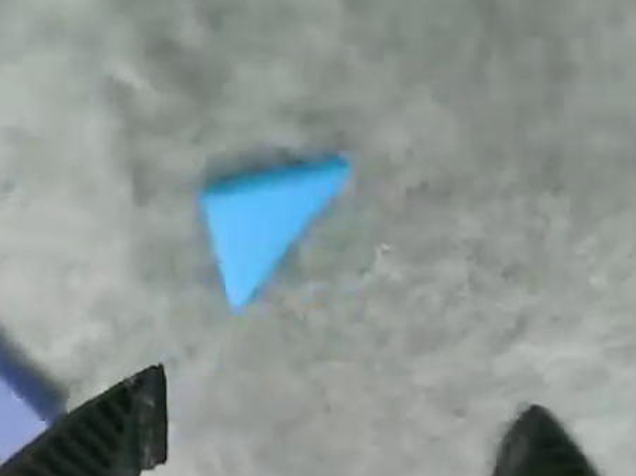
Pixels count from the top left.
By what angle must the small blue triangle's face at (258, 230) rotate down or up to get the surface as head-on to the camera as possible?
Turn it up by 29 degrees
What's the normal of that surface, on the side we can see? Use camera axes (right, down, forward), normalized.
(0.17, 0.50, -0.85)
